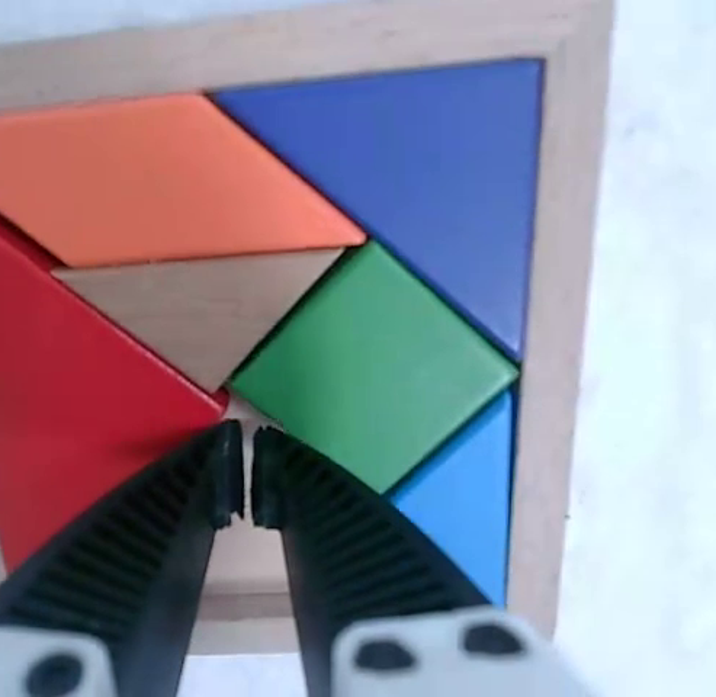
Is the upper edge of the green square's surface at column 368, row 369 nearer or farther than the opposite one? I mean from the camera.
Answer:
Nearer.
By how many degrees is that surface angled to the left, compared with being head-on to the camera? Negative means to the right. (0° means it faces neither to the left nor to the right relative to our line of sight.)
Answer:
-6
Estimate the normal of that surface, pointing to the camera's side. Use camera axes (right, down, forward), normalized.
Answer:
(0.08, 0.35, -0.93)
